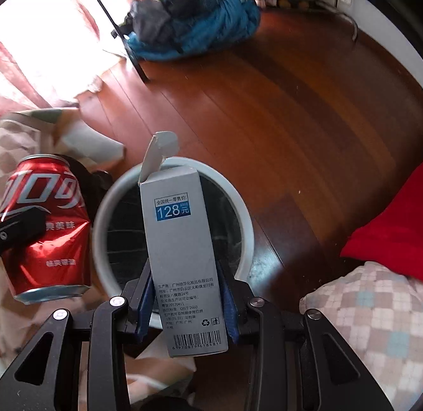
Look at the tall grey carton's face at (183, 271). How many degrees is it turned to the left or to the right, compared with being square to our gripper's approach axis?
to the left by 10°
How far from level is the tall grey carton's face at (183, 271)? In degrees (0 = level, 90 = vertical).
7°
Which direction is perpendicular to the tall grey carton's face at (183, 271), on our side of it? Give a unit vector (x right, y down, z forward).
(-0.03, -0.16, -0.99)
